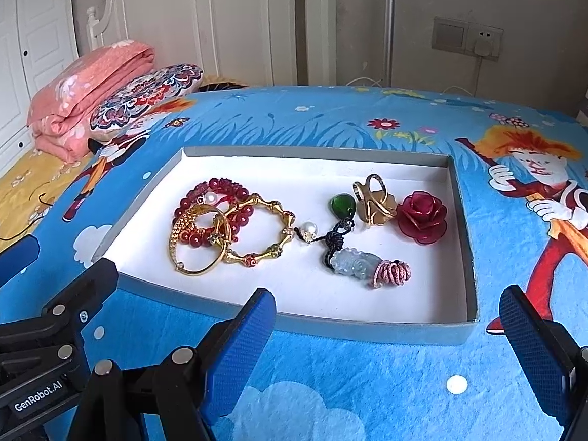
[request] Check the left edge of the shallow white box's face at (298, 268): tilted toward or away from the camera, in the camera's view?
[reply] Away
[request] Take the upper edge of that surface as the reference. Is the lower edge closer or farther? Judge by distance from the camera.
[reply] Closer
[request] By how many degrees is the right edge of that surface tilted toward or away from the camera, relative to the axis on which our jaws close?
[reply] 2° away
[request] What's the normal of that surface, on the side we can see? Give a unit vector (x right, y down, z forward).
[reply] x=-0.17, y=-0.70, z=-0.70
